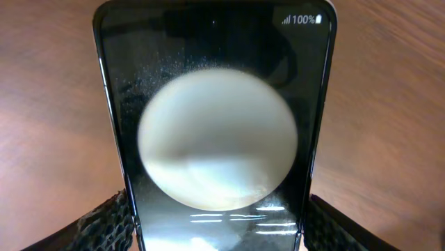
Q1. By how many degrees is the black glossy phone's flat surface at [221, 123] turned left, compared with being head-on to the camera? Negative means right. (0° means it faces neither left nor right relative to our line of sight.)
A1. 1

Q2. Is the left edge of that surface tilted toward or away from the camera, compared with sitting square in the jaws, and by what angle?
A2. 0 degrees

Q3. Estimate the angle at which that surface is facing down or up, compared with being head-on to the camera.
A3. 19 degrees down

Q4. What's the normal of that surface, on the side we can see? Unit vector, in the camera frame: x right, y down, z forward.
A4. [-0.01, 0.34, -0.94]

